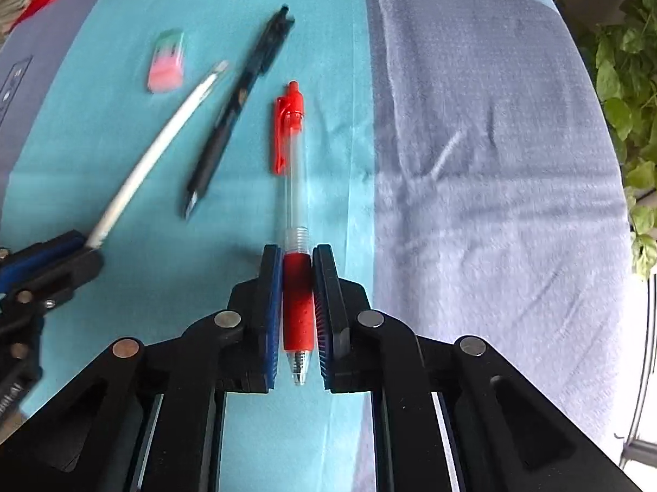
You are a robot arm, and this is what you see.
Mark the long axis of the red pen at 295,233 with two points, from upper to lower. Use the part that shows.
288,81 and 303,384
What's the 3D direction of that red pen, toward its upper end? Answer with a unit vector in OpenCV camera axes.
(-0.09, -0.95, 0.30)
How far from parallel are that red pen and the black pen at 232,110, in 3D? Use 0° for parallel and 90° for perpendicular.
24 degrees.
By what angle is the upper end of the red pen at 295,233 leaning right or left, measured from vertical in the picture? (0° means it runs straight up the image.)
3 degrees left.
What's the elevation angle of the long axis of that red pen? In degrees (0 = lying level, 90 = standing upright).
7 degrees.
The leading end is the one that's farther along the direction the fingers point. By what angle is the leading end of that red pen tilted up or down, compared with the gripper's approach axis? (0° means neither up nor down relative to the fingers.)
44 degrees up.
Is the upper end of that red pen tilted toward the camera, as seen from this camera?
No.
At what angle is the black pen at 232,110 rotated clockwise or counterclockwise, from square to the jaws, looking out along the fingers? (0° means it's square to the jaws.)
23 degrees clockwise.
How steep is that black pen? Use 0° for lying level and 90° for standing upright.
1 degree.
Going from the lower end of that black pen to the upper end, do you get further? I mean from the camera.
Yes.
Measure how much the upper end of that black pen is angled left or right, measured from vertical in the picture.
26 degrees right.
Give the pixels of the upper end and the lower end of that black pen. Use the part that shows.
288,6 and 183,218
